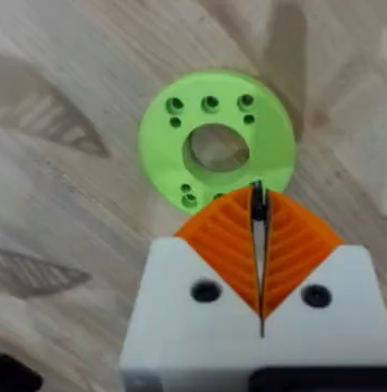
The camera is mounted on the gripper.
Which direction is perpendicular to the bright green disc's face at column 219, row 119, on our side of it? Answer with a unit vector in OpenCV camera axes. [-0.14, 0.52, -0.84]
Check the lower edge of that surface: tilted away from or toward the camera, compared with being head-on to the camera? away
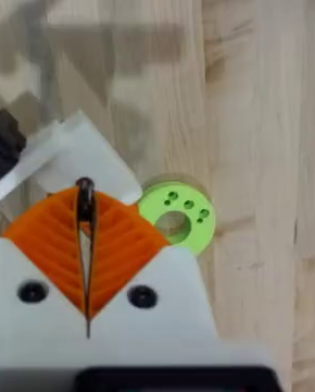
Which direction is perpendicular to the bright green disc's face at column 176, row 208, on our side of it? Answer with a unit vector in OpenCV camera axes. [0.25, 0.36, -0.90]
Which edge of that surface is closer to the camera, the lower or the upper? upper
